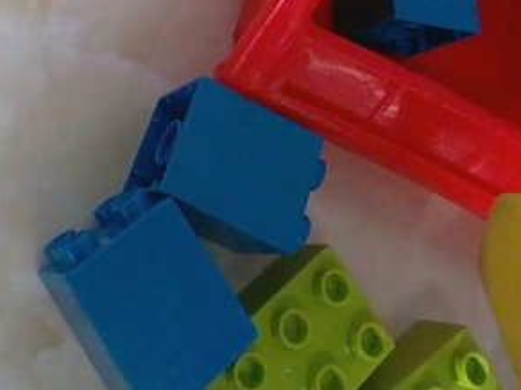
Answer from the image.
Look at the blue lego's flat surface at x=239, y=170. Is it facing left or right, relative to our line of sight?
Right.
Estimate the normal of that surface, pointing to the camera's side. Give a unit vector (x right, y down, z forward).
[0.47, -0.08, -0.88]
